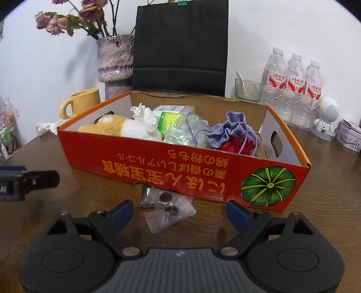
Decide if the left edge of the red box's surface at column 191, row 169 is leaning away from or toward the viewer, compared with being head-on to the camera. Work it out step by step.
Normal (right, down, forward): (-0.26, 0.52, -0.81)
Result: away
